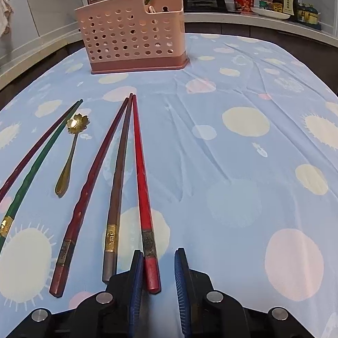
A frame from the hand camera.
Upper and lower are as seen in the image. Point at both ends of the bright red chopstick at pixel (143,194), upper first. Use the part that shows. (134,95) and (154,294)
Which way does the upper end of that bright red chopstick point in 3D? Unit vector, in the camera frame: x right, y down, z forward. (-0.16, -0.70, 0.70)
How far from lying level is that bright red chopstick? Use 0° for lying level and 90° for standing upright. 0°
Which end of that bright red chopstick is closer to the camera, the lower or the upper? Lower
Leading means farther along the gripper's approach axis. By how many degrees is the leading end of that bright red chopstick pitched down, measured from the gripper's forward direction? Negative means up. -39
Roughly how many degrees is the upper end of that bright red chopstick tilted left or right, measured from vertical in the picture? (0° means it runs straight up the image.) Left by 6°
